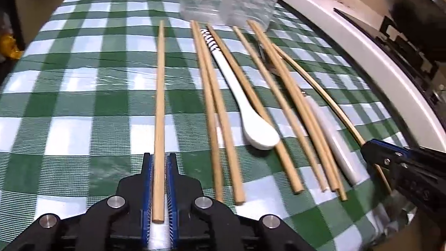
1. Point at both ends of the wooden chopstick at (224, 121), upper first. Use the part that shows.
(201, 40) and (241, 203)
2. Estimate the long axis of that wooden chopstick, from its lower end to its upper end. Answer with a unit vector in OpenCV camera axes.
(-0.19, -0.77, 0.61)
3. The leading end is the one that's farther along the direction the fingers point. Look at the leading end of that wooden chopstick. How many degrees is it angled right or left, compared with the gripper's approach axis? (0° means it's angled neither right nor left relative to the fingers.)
right by 1 deg
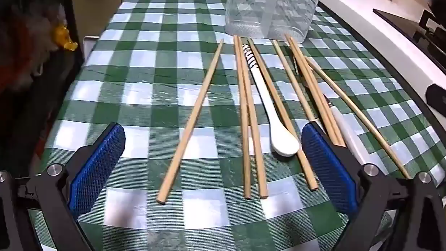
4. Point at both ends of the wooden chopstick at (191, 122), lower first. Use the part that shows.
(159, 203) and (222, 40)
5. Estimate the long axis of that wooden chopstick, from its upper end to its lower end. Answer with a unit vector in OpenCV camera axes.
(-0.19, 0.76, -0.62)
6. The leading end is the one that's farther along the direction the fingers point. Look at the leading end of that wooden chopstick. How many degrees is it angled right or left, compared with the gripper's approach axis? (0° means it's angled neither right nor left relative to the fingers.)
right by 14 deg
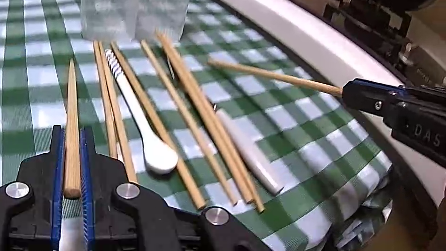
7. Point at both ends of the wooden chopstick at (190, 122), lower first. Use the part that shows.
(234, 204) and (141, 41)
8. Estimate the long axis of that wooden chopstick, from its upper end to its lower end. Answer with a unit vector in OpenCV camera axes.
(0.48, 0.69, -0.55)
